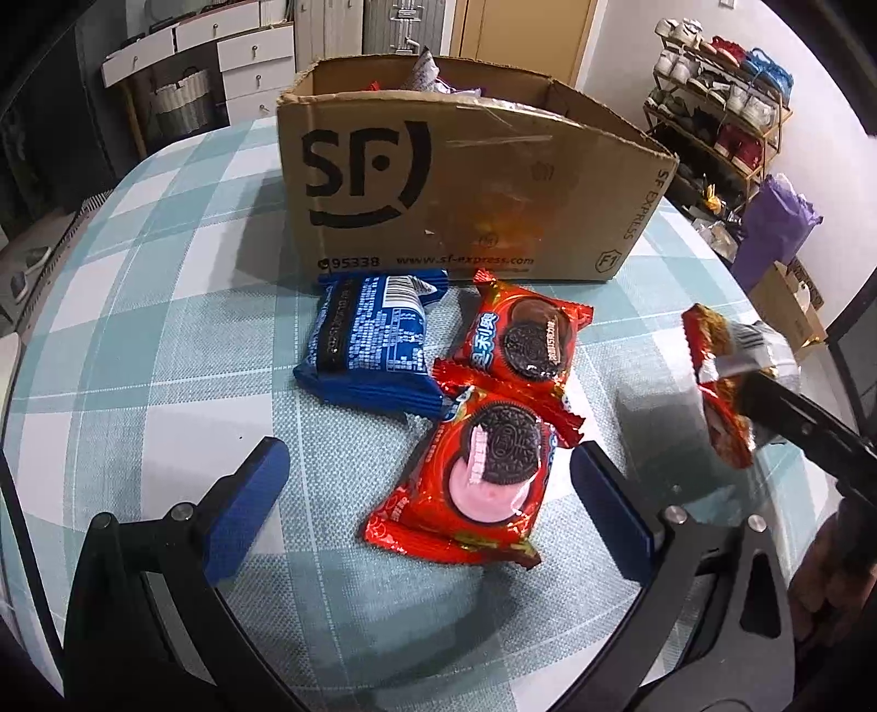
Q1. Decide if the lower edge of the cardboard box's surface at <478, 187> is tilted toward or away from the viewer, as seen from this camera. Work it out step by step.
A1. Normal (right, down, forward): (0.15, 0.84, -0.52)
Result: away

